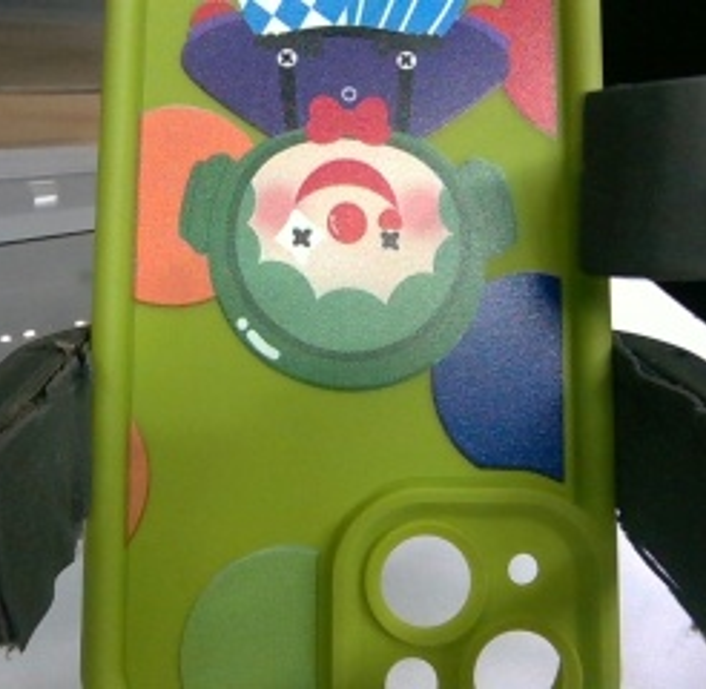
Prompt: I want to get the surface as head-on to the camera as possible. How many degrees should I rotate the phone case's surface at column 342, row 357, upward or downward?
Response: Turn it 4° downward

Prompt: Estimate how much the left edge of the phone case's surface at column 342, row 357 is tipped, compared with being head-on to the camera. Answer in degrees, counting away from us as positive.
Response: -6

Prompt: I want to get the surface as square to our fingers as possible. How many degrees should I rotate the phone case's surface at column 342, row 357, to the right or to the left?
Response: Turn it 1° to the left

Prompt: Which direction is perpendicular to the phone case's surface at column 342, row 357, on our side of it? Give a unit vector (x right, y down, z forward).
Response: (0.12, -0.10, -0.99)

